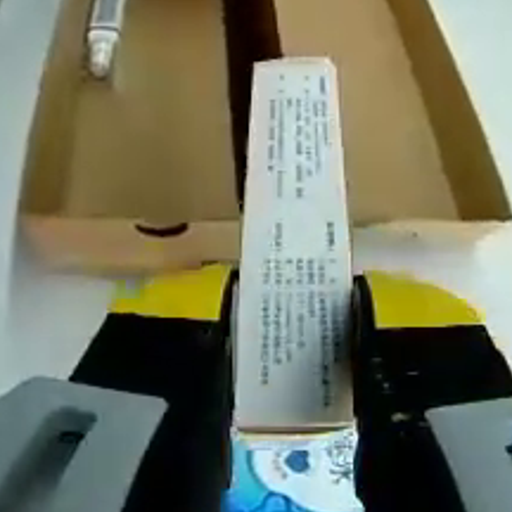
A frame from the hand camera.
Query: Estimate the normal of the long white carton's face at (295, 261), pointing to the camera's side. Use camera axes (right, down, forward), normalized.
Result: x=-0.04, y=-0.41, z=-0.91
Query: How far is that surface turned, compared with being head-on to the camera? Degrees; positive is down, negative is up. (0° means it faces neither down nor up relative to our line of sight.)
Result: -24
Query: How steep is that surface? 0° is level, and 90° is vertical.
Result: 8 deg
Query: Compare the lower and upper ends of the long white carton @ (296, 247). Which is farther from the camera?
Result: The upper end
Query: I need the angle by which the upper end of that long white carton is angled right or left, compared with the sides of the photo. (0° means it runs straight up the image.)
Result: 1 deg right
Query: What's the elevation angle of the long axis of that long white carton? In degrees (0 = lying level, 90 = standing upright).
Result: 3 deg
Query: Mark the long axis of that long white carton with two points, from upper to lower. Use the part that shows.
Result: (300, 59) and (291, 432)
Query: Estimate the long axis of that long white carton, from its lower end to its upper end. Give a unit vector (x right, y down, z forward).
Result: x=0.07, y=-0.91, z=0.41
